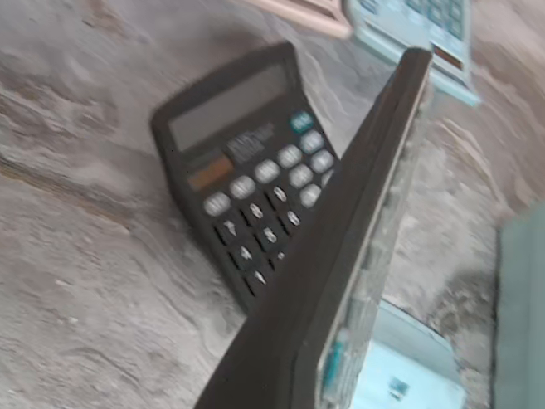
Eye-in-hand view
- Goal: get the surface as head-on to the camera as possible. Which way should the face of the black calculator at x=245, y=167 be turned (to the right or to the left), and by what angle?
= Turn it left by 26 degrees
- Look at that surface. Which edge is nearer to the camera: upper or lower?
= Lower
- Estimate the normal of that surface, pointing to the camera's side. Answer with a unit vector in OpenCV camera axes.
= x=0.45, y=-0.23, z=-0.86
